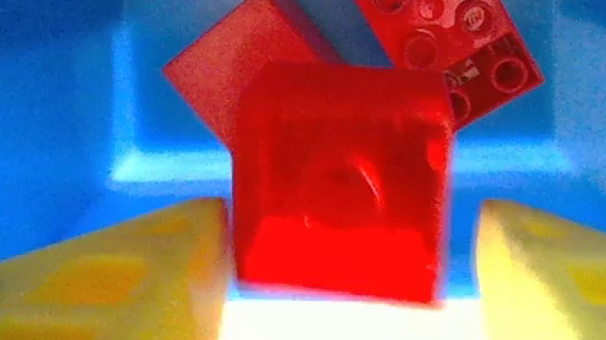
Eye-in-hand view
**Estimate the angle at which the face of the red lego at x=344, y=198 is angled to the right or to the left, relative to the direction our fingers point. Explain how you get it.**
Normal (right, down, forward): x=-0.16, y=0.33, z=-0.93
Fingers: x=0.07, y=-0.66, z=0.75
Result: to the left by 5°

